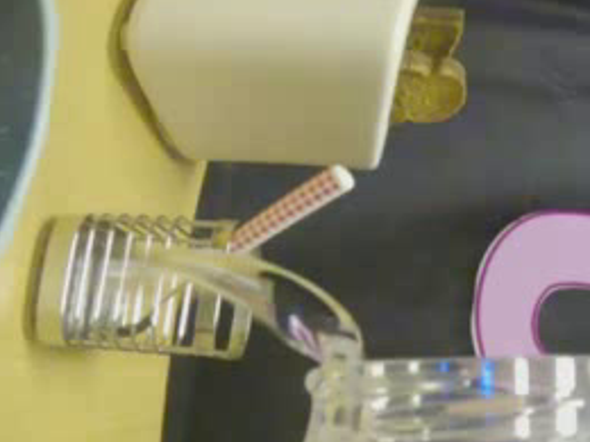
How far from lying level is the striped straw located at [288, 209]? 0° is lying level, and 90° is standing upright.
51 degrees
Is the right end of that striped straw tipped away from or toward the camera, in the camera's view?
toward
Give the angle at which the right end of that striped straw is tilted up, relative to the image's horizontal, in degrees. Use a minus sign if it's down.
32
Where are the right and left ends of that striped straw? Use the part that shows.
[350, 172] and [228, 248]
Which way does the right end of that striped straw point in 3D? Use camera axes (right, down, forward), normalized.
x=0.77, y=-0.55, z=-0.31
